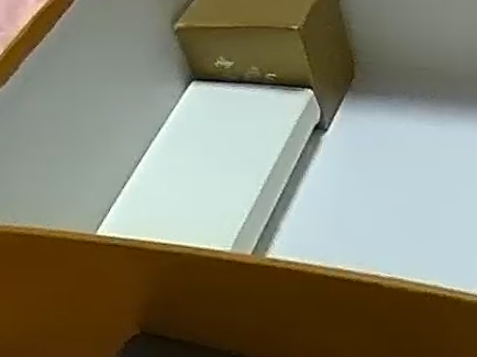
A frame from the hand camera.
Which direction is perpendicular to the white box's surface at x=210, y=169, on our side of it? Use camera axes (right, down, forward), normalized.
x=-0.26, y=-0.68, z=-0.69

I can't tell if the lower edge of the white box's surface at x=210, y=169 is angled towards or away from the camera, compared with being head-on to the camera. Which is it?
towards

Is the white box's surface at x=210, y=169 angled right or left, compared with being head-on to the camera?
left

